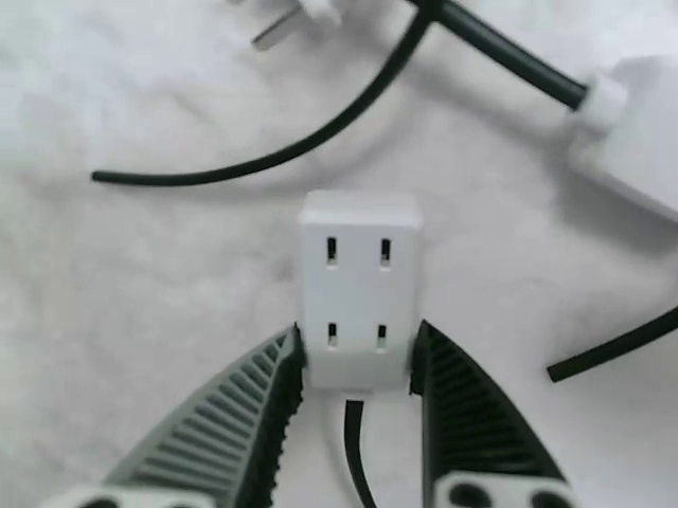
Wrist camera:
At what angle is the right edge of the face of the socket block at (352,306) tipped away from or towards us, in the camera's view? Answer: Towards by 2°
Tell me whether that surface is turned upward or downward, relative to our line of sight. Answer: Down
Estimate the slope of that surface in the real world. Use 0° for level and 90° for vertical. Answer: 3°
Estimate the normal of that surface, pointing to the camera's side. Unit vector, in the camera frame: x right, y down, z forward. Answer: [-0.06, 0.38, -0.92]
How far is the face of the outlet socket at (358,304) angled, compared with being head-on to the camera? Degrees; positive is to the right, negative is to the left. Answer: -2
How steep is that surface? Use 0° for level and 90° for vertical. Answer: 3°
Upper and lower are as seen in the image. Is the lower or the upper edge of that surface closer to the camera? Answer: Upper
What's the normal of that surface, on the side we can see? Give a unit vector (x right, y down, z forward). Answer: [-0.06, 0.38, -0.92]
